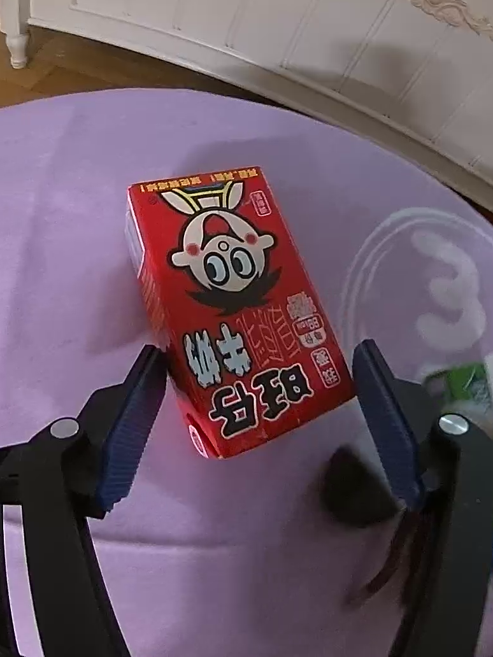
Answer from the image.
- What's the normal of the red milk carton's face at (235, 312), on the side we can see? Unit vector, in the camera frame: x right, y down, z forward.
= [0.29, -0.24, -0.93]
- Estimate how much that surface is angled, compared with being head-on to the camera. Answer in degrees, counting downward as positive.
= -17
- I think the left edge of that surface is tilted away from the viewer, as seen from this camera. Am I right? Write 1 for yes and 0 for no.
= 0
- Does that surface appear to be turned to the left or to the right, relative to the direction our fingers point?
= right
